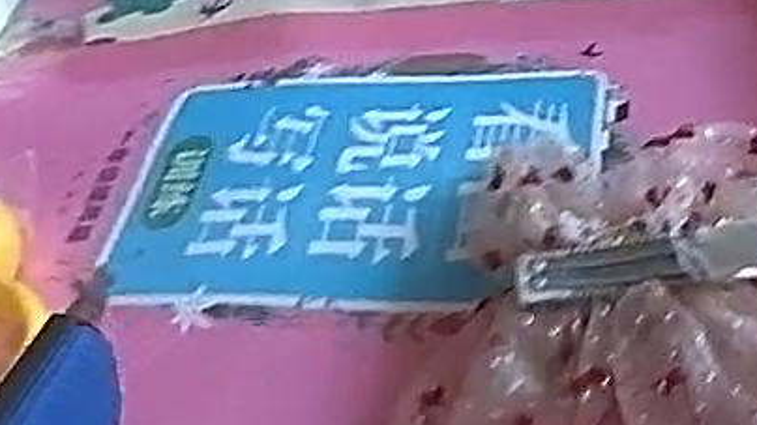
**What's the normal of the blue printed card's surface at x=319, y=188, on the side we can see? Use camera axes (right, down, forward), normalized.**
[-0.22, -0.72, -0.66]

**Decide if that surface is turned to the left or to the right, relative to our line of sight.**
left

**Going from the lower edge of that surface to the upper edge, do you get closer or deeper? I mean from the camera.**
deeper

